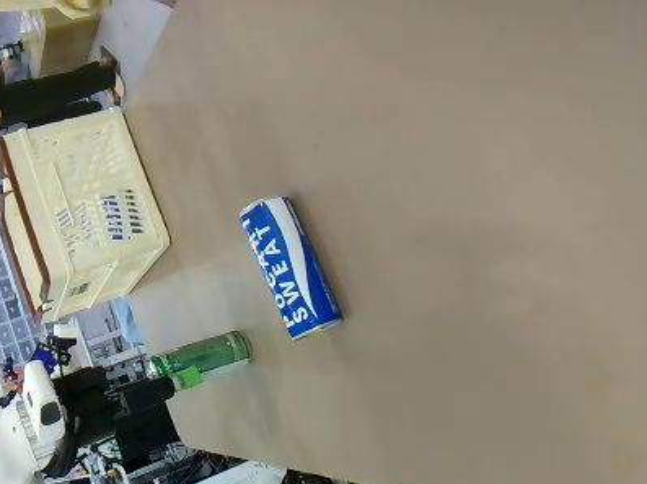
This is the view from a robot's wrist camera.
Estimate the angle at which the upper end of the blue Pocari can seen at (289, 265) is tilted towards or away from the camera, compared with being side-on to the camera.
away by 10°
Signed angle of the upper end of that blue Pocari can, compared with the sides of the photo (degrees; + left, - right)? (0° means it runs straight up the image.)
24
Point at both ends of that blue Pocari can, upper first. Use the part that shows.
(260, 199) and (318, 331)
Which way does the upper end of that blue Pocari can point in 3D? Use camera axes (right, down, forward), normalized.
[-0.40, -0.90, 0.19]
